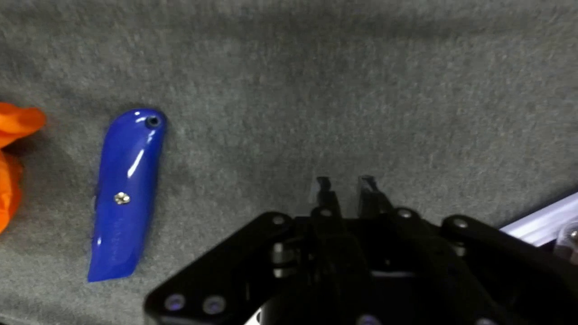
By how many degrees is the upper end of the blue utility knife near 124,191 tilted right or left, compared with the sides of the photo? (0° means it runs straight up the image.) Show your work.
Ends: upper 134,105; lower 114,281
Result: right by 6 degrees
